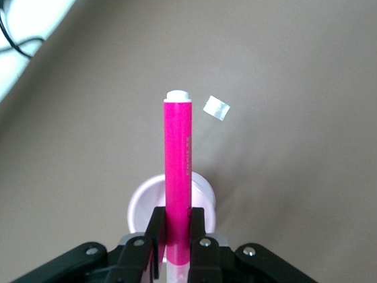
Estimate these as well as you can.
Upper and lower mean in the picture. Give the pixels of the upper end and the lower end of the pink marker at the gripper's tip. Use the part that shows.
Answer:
(179,90) and (176,282)
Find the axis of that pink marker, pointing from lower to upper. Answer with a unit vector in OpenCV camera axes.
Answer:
[0.02, -0.97, -0.26]
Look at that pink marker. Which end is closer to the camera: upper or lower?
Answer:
The upper end.
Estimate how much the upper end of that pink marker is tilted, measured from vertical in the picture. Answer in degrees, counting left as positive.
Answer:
-1
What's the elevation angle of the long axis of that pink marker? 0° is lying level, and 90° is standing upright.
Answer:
16 degrees.
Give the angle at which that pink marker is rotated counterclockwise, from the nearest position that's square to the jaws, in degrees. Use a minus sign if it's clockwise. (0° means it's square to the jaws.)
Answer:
-3
